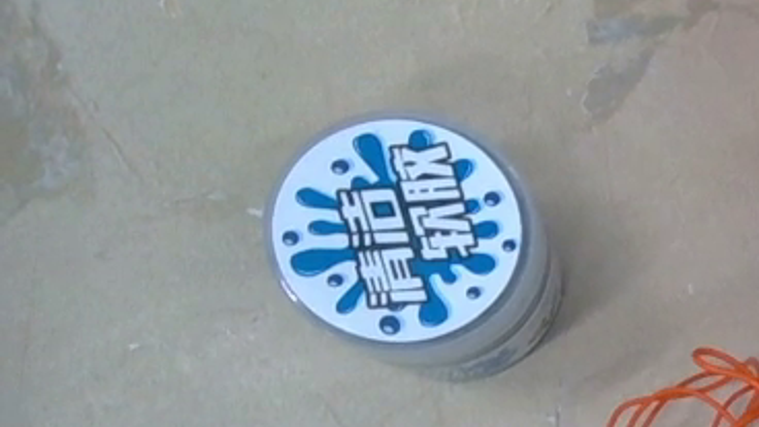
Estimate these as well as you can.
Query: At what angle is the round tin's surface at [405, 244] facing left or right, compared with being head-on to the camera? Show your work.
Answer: Normal (right, down, forward): x=-0.24, y=-0.25, z=-0.94
Result: 13° left.
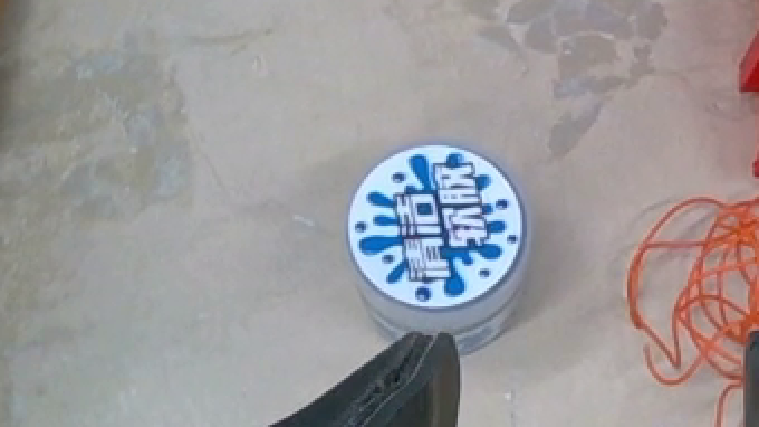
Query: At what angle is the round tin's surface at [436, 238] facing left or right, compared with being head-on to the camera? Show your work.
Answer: Normal (right, down, forward): x=-0.08, y=-0.33, z=-0.94
Result: 2° left.
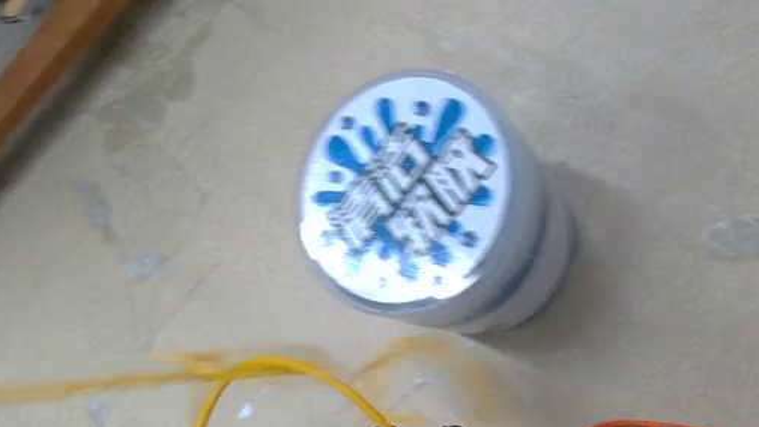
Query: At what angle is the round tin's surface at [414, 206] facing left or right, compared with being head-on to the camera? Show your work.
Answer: Normal (right, down, forward): x=-0.45, y=-0.22, z=-0.87
Result: 24° left.
